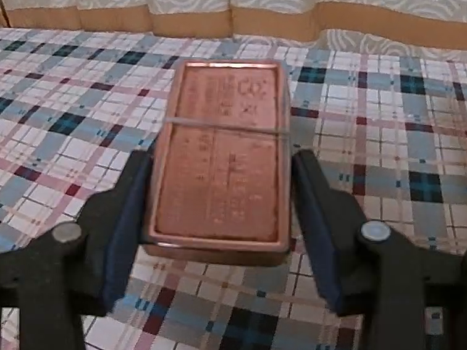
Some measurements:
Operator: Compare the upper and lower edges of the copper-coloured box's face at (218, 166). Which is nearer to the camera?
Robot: The lower edge.
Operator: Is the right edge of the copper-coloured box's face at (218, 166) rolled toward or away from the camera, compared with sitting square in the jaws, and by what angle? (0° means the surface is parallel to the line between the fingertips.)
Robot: Toward the camera by 2°.
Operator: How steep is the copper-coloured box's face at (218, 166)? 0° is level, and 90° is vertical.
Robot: 15°.
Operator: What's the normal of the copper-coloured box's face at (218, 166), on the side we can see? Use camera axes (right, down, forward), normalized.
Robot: x=0.00, y=-0.47, z=-0.88
